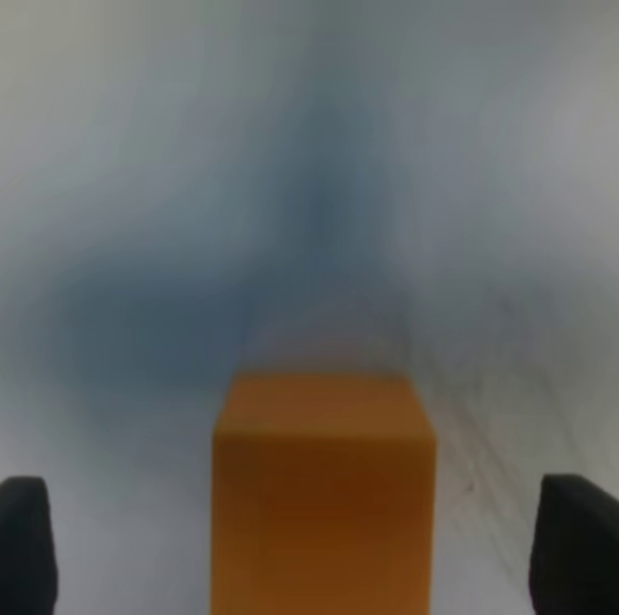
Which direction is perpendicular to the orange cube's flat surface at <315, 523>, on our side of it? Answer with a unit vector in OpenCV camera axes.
(0.02, 0.15, -0.99)
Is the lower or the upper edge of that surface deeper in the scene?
The lower edge
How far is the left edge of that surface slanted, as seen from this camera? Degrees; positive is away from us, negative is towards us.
-2
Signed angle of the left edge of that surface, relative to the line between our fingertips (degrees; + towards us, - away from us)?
-1
